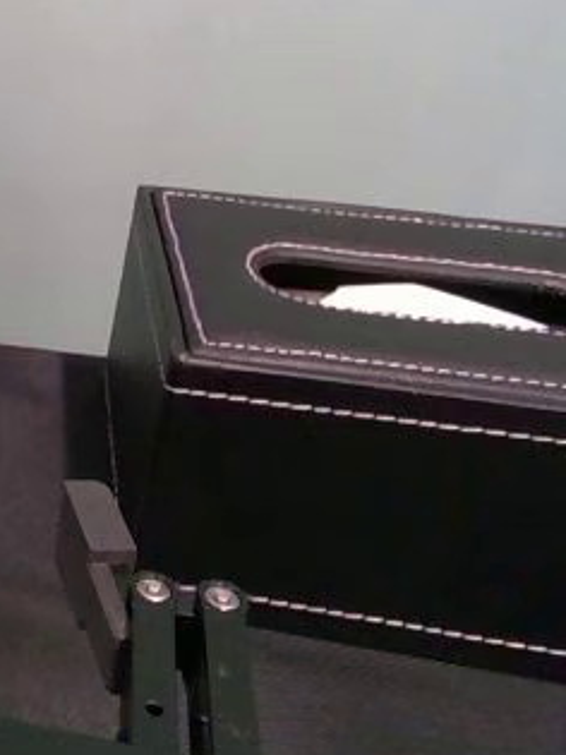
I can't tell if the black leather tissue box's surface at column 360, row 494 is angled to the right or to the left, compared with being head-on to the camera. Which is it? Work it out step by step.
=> Normal (right, down, forward): x=0.18, y=0.57, z=-0.80
Result: right
